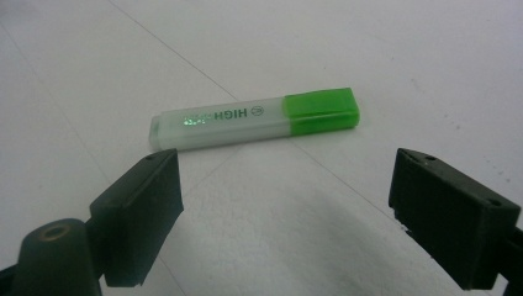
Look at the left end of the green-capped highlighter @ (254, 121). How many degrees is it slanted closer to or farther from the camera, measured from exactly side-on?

Farther by 1°.

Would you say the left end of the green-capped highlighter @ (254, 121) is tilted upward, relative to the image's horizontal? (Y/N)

N

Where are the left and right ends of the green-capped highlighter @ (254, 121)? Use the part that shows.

(148, 136) and (358, 106)

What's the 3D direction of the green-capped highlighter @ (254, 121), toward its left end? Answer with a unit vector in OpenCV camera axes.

x=-0.99, y=0.14, z=0.01

